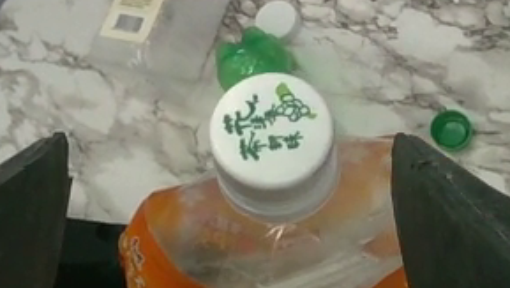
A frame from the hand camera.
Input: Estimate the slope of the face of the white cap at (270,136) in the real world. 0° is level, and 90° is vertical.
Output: 18 deg
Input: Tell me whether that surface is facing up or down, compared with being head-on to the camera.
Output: up
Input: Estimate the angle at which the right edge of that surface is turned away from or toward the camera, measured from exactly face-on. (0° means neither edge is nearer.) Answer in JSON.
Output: {"direction": "toward", "degrees": 3}
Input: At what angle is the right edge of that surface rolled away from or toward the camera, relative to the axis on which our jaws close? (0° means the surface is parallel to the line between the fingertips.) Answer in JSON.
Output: {"direction": "toward", "degrees": 3}
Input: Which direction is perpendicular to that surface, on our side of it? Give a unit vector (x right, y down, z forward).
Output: x=-0.07, y=-0.33, z=-0.94
